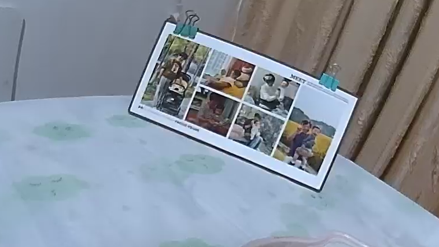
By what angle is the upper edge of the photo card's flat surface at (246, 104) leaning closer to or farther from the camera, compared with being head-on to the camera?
5 degrees farther from the camera
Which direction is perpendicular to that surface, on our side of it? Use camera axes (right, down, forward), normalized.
x=-0.10, y=-0.03, z=-0.99
